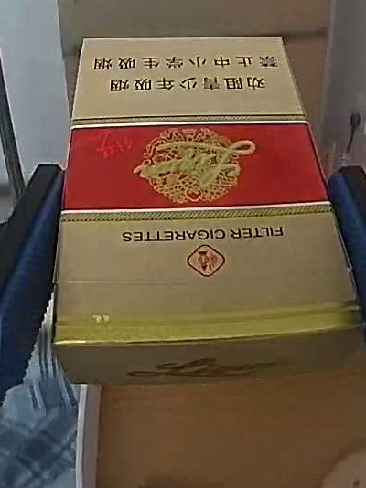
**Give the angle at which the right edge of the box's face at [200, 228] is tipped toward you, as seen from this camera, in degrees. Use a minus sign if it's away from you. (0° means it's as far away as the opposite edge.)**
-3

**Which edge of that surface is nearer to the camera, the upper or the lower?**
lower

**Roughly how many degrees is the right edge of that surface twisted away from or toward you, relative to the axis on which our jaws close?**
1 degree away

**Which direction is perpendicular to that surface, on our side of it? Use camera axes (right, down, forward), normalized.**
[0.02, -0.50, -0.86]

